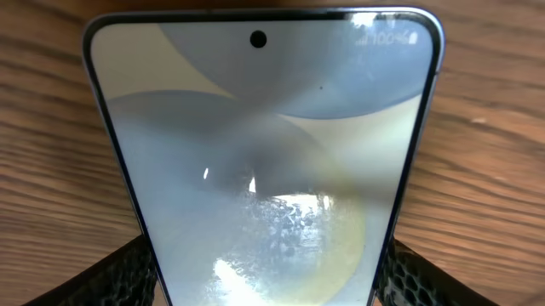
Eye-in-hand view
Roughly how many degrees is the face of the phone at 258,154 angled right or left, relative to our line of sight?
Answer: 4 degrees left
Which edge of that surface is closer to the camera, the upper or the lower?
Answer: the upper edge
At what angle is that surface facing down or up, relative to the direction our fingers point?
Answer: 3 degrees down
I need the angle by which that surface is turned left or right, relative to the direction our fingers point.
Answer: 0 degrees
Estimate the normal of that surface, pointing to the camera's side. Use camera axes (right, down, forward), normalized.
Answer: x=-0.01, y=0.49, z=-0.87
